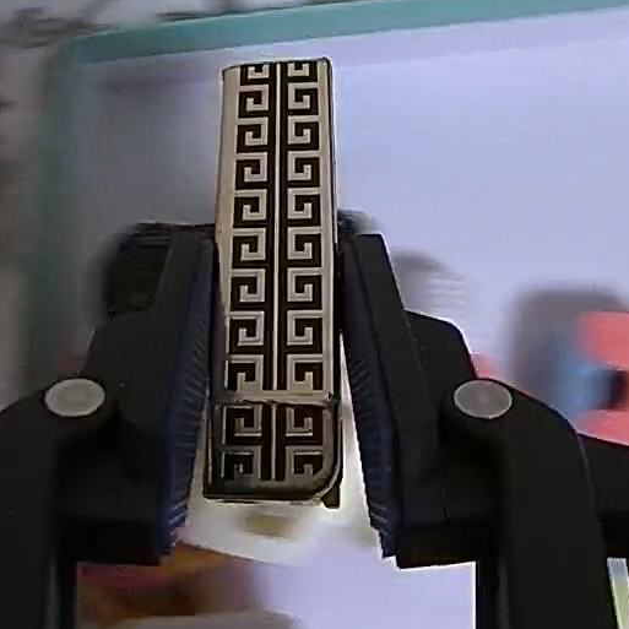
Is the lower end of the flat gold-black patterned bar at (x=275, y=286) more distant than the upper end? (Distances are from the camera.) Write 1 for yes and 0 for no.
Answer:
0
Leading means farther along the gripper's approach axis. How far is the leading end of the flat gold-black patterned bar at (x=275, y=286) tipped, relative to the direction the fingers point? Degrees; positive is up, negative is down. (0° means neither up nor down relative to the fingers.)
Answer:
44
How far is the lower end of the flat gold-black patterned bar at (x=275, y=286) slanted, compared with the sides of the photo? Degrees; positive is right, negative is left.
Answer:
0
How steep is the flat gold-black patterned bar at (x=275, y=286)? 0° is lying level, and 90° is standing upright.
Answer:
0 degrees
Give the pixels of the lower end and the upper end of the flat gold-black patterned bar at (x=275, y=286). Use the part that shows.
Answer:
(x=274, y=512) and (x=275, y=59)
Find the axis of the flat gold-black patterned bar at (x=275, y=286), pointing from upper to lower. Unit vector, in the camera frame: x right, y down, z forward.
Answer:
[0.02, 0.98, -0.21]
